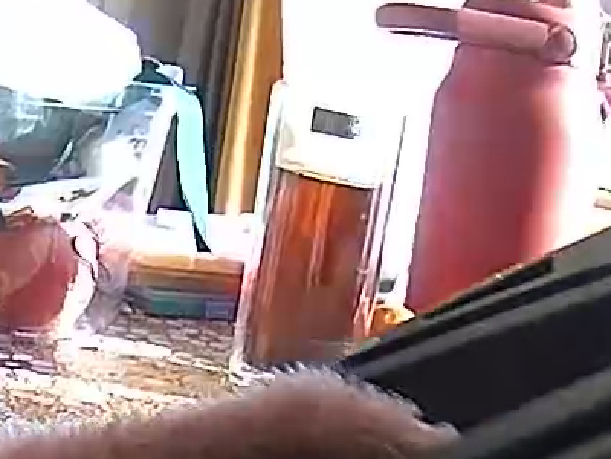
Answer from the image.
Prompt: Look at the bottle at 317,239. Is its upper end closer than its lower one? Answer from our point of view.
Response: Yes.

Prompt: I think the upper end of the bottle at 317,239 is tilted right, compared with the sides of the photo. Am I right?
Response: Yes.

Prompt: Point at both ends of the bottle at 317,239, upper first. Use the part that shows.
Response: 344,95 and 288,383

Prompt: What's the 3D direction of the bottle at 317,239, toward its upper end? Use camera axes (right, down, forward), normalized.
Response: x=0.20, y=-0.97, z=-0.14

